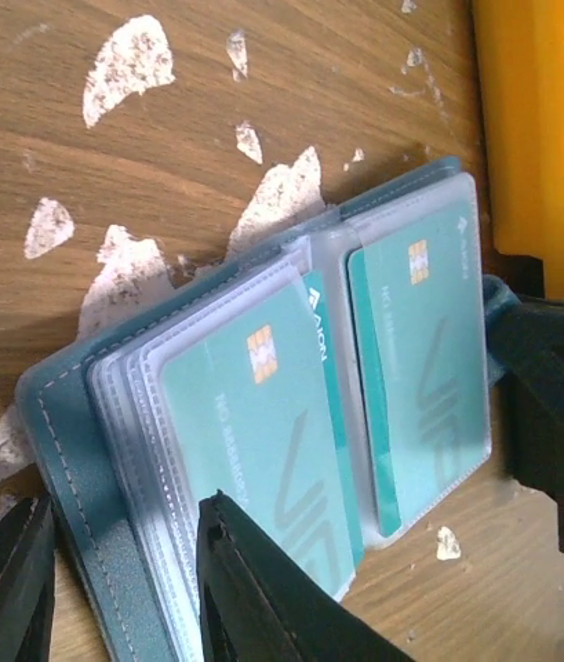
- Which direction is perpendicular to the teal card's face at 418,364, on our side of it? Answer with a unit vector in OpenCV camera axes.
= x=0.76, y=0.10, z=-0.64
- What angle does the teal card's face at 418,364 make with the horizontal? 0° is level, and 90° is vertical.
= 4 deg
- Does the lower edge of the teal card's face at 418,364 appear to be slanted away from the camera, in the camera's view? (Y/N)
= Y
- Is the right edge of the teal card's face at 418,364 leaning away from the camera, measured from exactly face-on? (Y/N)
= Y
